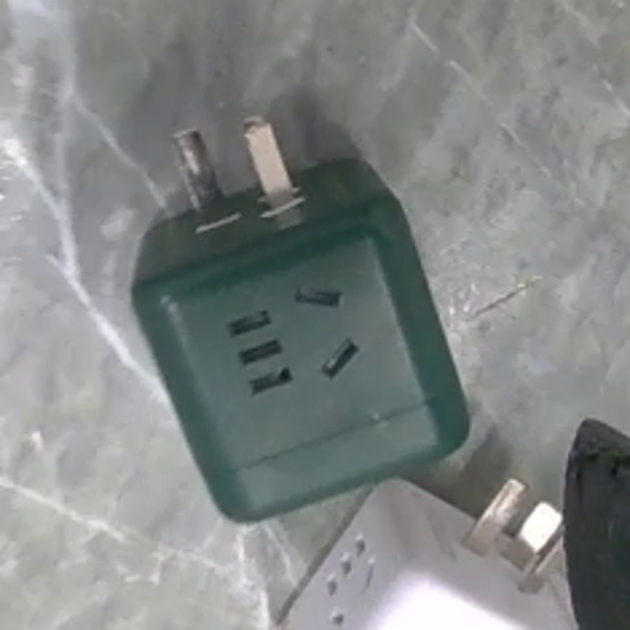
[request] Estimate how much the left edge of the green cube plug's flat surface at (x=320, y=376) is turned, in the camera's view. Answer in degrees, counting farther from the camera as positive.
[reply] -5
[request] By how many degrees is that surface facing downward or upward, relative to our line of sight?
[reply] 19° down.
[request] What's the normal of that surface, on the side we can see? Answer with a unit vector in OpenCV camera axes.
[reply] x=0.09, y=0.27, z=-0.96
